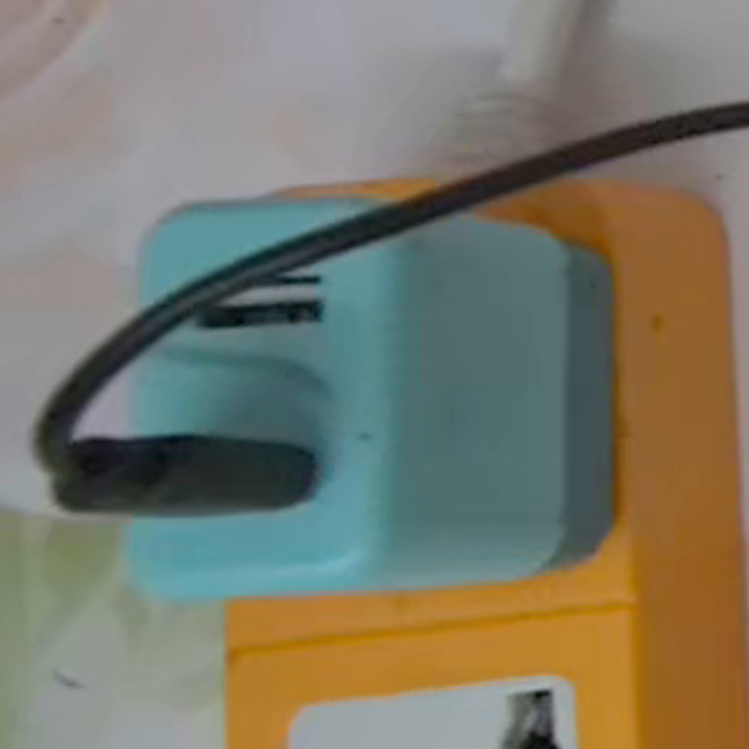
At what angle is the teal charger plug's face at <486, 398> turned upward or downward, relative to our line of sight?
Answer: Upward by 3 degrees
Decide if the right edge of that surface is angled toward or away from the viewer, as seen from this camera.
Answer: Away from the viewer
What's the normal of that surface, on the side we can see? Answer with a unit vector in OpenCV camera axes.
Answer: x=0.84, y=-0.03, z=-0.54
